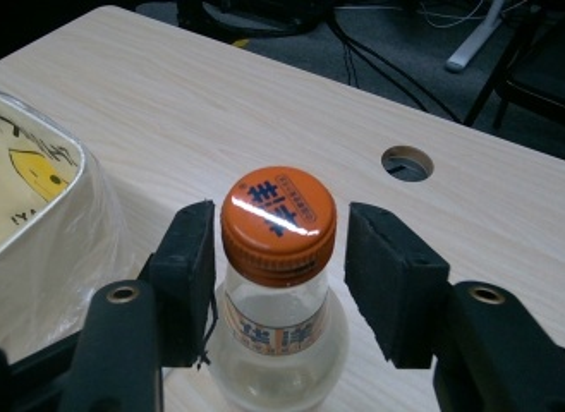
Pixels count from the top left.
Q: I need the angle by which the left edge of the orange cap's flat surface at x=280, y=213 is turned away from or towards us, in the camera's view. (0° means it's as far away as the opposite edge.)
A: 4 degrees towards us
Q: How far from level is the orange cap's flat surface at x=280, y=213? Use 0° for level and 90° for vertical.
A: 8 degrees
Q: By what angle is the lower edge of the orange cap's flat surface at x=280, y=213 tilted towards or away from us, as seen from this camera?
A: 44 degrees towards us
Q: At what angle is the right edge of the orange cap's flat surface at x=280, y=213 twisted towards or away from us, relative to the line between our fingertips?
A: 1 degree towards us
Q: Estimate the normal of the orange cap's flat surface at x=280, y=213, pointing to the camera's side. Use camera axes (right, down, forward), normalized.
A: x=0.05, y=-0.71, z=-0.70
